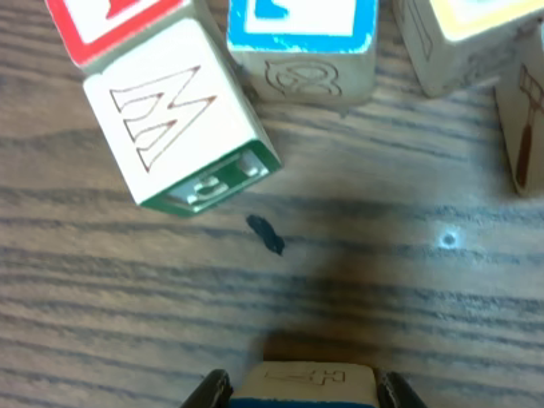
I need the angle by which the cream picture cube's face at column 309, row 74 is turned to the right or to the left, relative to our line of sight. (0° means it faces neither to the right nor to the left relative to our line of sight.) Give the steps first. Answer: Normal (right, down, forward): x=-0.06, y=0.99, z=-0.14
Result: 6 degrees left
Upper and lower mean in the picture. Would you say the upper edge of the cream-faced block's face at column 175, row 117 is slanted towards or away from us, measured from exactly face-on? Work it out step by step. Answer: Normal (right, down, forward): x=-0.22, y=-0.13, z=-0.97
Result: away
